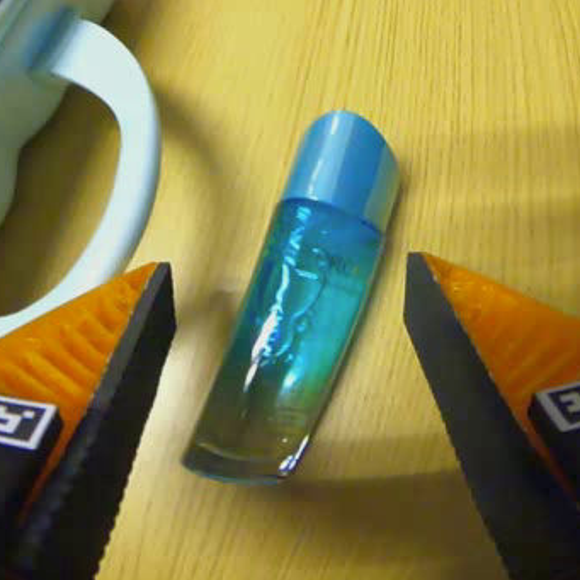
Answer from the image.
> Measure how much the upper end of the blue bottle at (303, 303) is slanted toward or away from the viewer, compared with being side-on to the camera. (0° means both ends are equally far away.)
1° away.
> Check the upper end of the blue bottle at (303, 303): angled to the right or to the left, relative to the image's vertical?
Right.
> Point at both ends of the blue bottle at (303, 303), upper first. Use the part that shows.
(361, 114) and (233, 483)
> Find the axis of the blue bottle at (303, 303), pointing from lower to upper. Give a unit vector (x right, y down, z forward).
(0.28, -0.96, 0.03)
